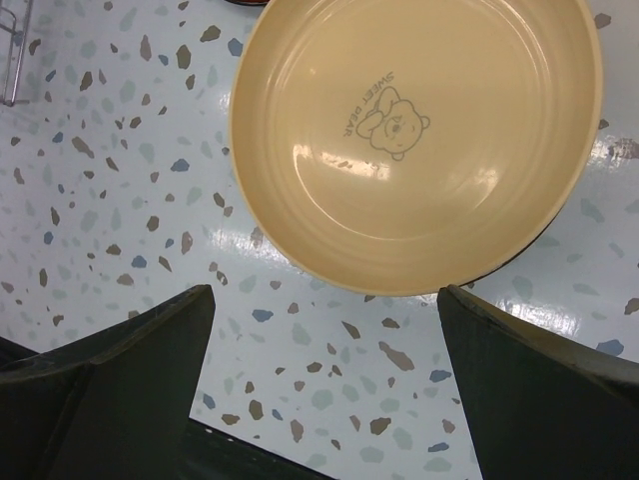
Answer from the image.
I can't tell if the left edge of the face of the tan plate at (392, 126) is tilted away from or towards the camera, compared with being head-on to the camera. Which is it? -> Away
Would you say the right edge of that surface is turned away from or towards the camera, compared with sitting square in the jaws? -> Towards
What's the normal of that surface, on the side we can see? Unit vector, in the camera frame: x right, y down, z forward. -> (-0.39, 0.05, -0.92)
